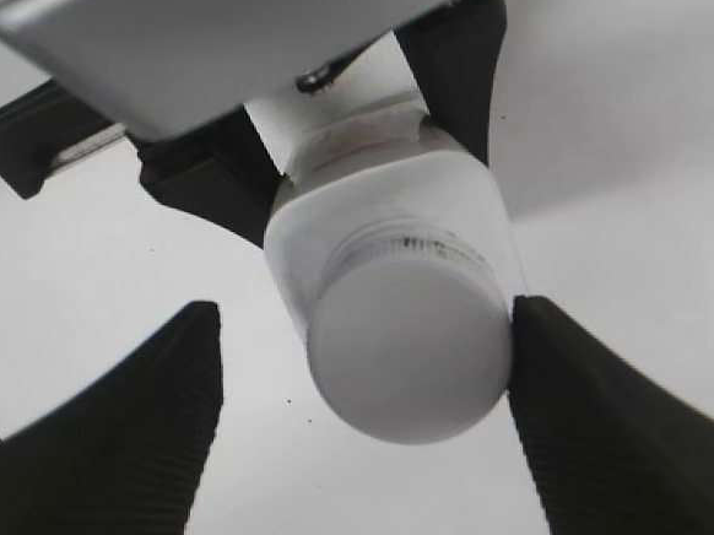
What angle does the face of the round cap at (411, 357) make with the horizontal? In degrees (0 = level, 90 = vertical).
3°
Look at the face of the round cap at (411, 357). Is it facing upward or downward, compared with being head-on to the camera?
Down
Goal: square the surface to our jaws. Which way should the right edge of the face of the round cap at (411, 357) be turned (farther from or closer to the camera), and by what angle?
Turn it farther from the camera by 2°
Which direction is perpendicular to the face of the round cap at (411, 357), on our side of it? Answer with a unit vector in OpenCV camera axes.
[-0.04, 0.34, -0.94]
